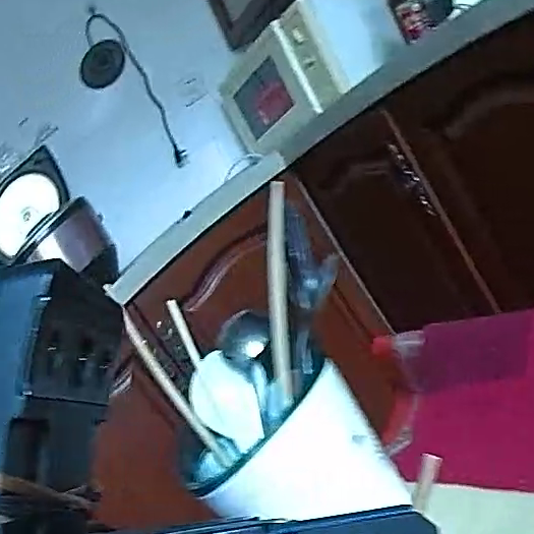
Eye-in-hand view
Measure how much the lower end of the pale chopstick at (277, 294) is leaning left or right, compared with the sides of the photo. 2 degrees right.
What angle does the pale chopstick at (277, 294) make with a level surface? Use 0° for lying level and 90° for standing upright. 57 degrees.
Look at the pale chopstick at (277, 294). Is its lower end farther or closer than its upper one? Farther.
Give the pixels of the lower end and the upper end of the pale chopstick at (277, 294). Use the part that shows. (286, 408) and (277, 180)
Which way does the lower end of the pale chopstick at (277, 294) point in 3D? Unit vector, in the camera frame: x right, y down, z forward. (0.07, 0.98, 0.17)
